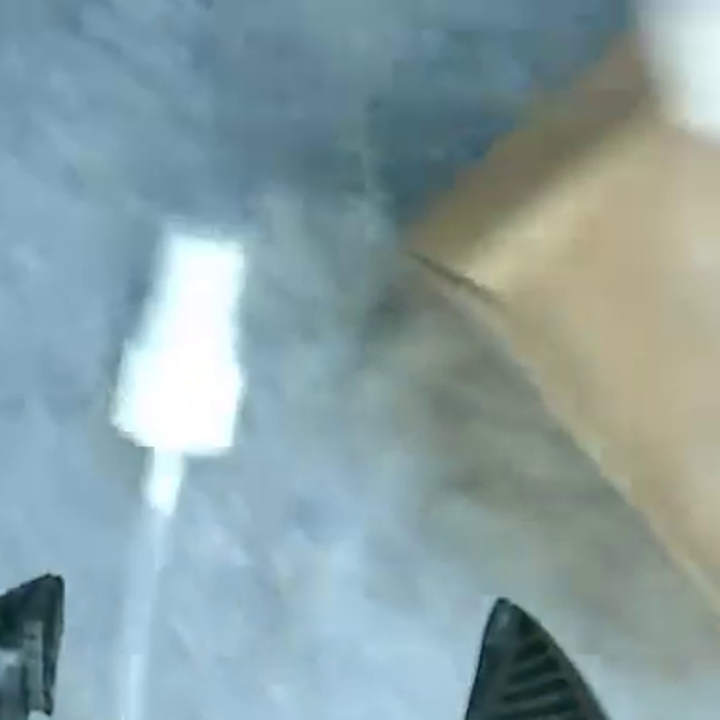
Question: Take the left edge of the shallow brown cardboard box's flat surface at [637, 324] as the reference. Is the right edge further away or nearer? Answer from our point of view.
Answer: further away

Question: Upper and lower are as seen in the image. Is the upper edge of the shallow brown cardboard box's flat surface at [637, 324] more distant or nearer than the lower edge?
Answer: nearer

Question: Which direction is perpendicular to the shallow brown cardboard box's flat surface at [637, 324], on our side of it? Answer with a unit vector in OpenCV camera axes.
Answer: (0.18, 0.34, -0.92)

